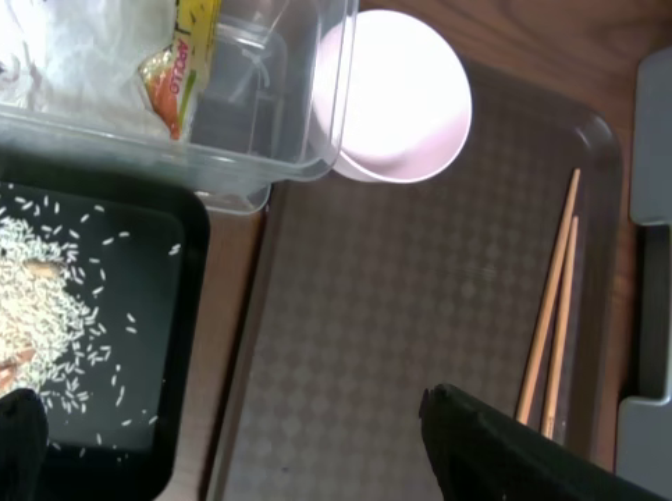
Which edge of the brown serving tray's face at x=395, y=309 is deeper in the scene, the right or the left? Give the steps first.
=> Normal (right, down, forward): [0.44, -0.09, -0.89]
Result: Right
